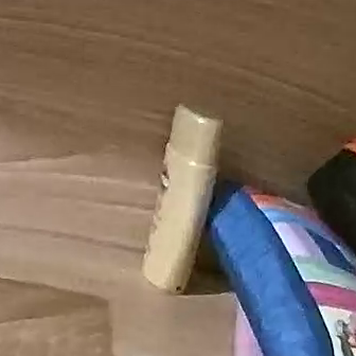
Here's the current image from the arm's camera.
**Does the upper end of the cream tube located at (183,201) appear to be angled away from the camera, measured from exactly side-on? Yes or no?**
no

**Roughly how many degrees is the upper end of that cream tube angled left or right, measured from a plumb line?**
0°

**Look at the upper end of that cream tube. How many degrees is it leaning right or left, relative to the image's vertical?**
13° right

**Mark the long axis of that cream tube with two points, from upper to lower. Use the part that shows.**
(202,110) and (161,291)

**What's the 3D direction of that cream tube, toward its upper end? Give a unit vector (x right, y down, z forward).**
(0.24, -0.93, -0.28)

